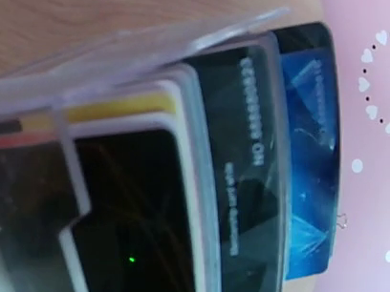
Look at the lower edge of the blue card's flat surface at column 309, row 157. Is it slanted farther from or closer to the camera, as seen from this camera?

Farther from the camera

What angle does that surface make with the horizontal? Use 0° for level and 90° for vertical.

57 degrees

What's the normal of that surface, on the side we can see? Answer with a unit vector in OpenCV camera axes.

x=0.07, y=0.35, z=-0.94

